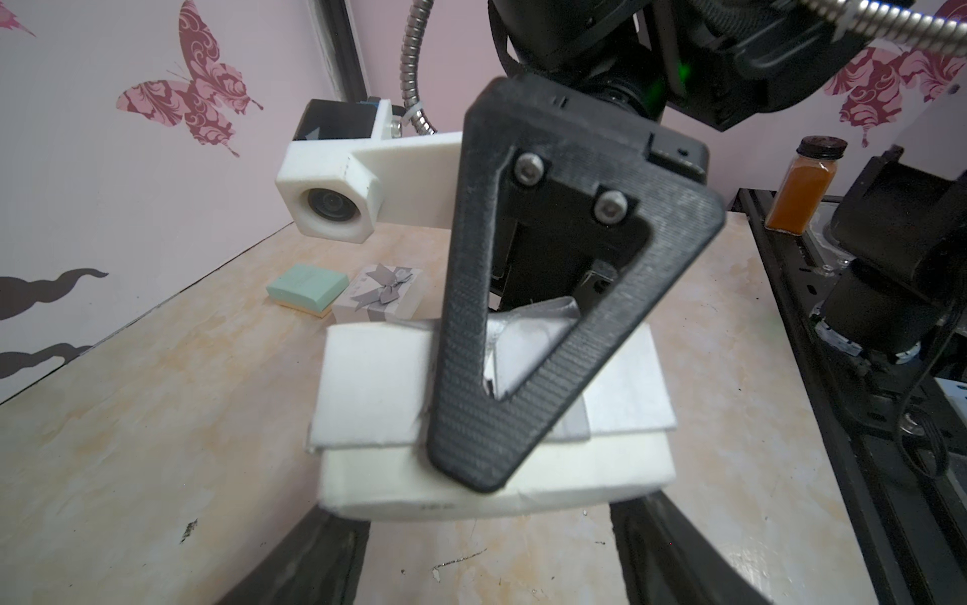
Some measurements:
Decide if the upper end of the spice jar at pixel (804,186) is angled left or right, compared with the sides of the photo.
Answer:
right
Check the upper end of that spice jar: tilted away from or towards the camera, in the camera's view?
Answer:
towards the camera
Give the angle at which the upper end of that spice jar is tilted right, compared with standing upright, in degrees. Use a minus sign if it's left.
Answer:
-2
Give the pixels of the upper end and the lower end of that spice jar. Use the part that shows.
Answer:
(826,136) and (783,232)
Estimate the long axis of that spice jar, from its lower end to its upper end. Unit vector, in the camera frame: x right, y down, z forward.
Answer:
(0.00, -0.84, -0.54)
